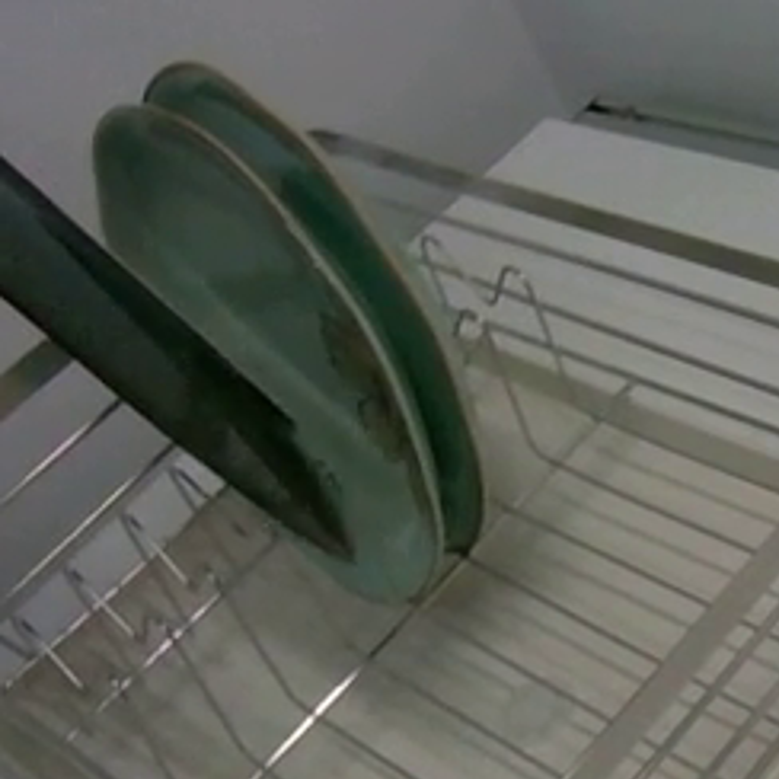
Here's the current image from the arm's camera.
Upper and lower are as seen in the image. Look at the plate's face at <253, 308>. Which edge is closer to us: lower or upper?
the upper edge
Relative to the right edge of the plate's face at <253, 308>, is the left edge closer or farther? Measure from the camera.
farther
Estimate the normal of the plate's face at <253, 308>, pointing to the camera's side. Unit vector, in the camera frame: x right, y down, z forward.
(-0.77, 0.27, -0.58)
